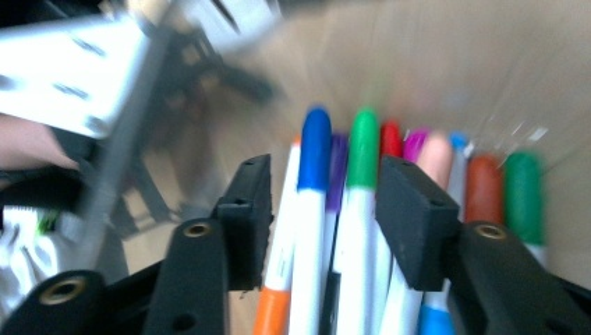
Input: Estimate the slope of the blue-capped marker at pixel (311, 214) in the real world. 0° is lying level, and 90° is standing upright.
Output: 1°
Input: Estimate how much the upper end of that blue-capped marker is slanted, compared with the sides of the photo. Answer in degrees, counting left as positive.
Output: -4
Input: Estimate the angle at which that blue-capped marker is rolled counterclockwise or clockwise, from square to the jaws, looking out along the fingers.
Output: 6° clockwise
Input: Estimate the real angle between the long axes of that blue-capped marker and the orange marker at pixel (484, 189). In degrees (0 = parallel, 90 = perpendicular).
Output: 5°
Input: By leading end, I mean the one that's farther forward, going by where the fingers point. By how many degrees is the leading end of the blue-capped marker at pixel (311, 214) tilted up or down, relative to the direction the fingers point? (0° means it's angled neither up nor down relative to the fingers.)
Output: 59° up
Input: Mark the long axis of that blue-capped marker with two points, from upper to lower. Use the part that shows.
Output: (319, 106) and (302, 334)
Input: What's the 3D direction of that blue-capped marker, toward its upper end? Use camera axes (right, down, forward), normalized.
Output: x=0.09, y=-0.97, z=0.22
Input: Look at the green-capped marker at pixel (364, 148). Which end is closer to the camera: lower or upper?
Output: the lower end
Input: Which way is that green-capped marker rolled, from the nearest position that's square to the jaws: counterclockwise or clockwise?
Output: clockwise
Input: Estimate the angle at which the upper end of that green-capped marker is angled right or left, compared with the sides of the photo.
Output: 5° right
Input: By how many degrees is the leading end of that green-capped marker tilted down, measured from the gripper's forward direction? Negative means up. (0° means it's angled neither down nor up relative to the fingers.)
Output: -58
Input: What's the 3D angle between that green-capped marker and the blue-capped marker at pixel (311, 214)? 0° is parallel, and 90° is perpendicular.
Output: 3°
